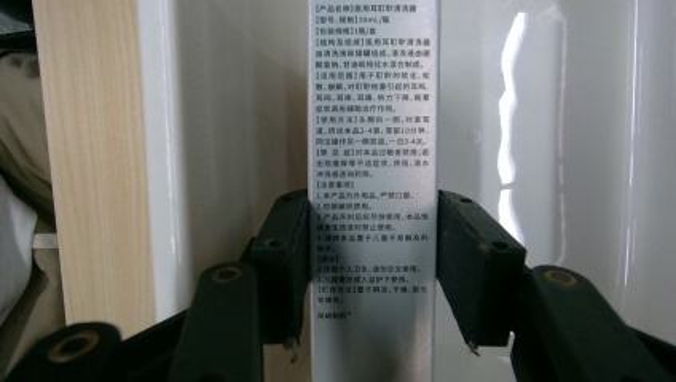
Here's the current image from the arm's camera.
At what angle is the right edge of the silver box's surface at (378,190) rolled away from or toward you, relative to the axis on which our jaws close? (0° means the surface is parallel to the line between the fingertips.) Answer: 2° toward me
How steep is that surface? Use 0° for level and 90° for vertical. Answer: 4°
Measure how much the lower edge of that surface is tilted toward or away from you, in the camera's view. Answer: 3° away from me
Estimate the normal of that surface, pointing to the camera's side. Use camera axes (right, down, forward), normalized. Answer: (-0.03, 0.05, -1.00)
